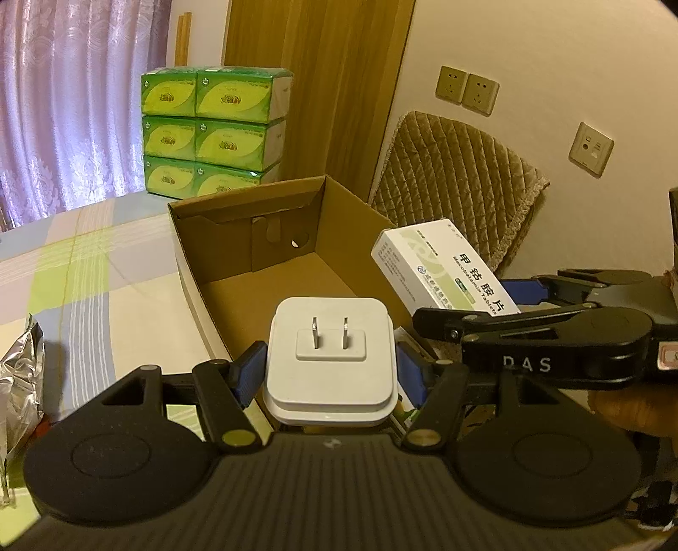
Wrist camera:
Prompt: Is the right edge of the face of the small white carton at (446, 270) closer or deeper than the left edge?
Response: deeper

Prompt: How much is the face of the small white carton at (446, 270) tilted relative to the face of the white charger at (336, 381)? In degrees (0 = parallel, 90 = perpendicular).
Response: 19°

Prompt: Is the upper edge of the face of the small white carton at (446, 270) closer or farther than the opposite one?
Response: farther

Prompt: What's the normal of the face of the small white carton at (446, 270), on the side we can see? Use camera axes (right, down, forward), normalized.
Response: [0.28, -0.58, -0.76]

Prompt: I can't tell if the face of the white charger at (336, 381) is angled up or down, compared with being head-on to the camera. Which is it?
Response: up

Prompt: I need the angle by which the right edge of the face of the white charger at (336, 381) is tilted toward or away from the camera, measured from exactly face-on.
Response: 2° toward the camera

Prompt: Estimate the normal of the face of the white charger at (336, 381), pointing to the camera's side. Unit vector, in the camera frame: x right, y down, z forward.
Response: [-0.02, -0.70, -0.72]

